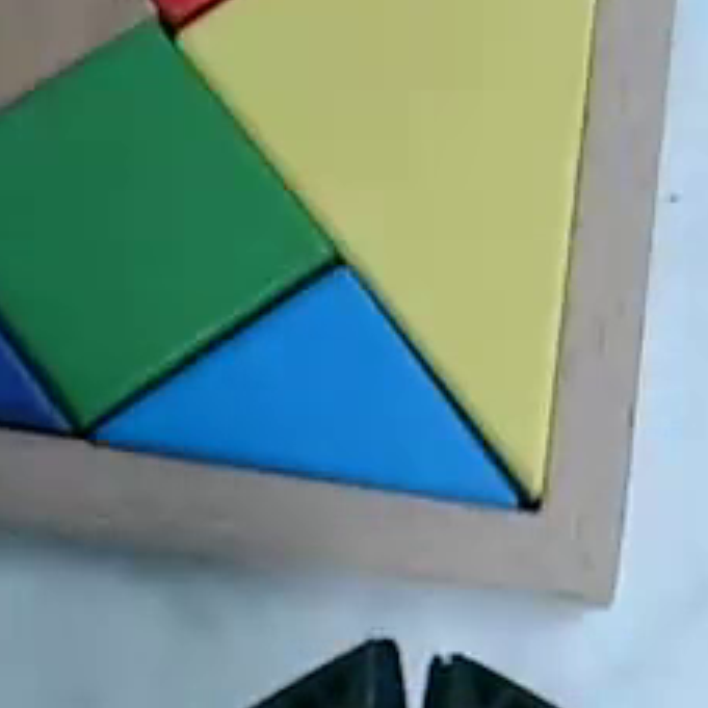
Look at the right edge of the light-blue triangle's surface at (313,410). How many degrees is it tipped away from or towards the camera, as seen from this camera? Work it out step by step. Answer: Normal (right, down, forward): (-0.02, -0.29, -0.96)
Result: Towards by 3 degrees
